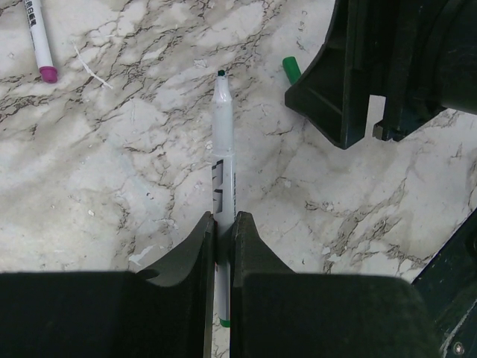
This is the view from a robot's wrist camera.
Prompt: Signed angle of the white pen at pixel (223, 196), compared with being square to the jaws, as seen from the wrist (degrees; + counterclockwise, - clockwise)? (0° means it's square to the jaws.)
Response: -1

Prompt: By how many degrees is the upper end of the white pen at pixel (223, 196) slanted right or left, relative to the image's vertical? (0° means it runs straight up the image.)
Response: 0°

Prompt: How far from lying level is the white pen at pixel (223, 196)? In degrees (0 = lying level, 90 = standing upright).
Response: 18°

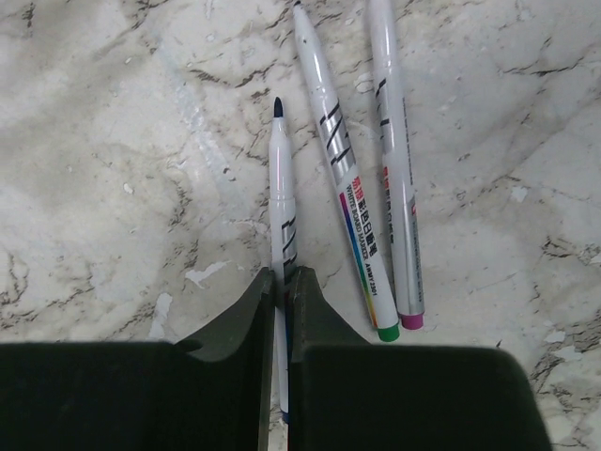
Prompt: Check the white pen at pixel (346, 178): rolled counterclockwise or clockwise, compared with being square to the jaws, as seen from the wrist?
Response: counterclockwise

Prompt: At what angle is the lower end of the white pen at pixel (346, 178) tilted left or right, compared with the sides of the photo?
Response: right by 16°

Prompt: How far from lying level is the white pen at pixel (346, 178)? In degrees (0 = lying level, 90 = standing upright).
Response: 2°

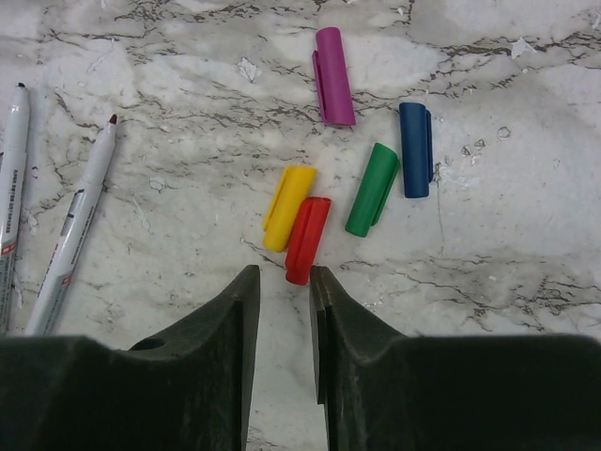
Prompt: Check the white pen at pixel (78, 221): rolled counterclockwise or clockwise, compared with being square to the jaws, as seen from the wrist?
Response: clockwise

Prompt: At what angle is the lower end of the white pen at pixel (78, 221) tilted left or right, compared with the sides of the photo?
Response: left by 20°

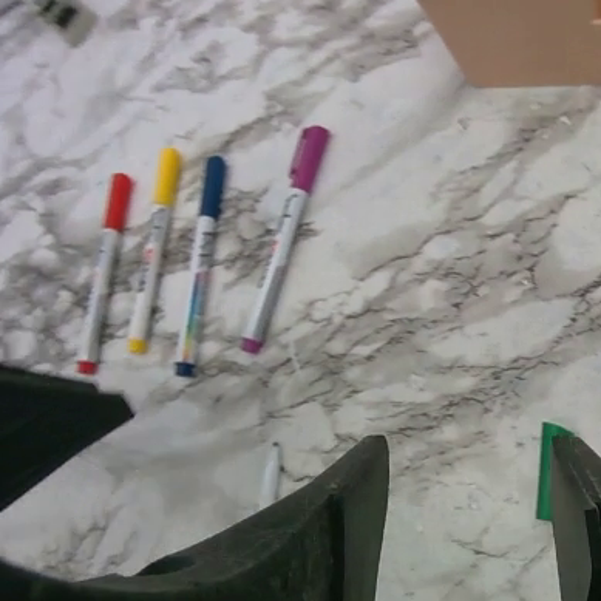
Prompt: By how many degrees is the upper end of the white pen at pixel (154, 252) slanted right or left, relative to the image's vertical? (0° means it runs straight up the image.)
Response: right by 11°

